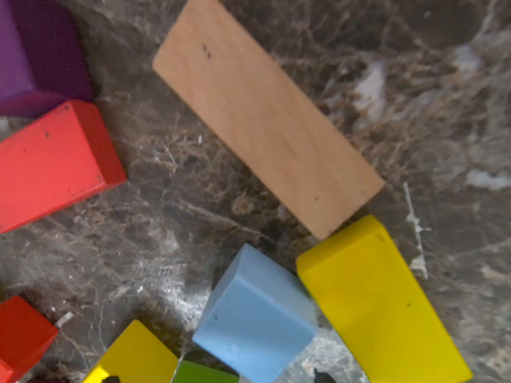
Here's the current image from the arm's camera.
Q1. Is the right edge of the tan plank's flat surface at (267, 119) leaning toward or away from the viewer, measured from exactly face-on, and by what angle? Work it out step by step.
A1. Normal (right, down, forward): [-0.08, 0.18, -0.98]
Result: 3° toward the viewer

